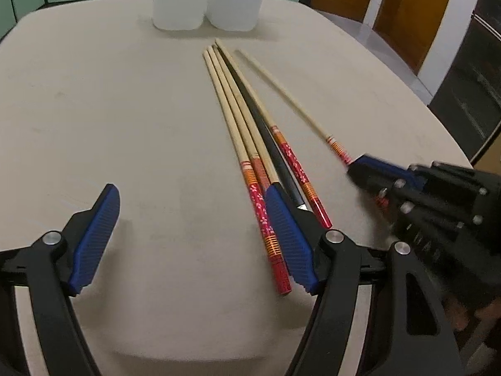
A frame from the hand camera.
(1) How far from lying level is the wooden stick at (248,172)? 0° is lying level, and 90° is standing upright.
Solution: 1 deg
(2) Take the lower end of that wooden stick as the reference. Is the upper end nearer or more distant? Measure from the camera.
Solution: more distant
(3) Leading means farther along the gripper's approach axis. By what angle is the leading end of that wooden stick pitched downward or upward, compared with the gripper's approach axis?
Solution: 29 deg up
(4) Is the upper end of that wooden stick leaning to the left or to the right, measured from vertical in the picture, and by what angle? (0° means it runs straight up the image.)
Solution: 18 deg left
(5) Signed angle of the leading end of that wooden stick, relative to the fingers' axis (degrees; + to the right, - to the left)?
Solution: -9
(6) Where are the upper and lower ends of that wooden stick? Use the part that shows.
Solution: (204,51) and (285,294)
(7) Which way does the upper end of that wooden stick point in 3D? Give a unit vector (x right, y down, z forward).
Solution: [-0.28, -0.85, 0.45]
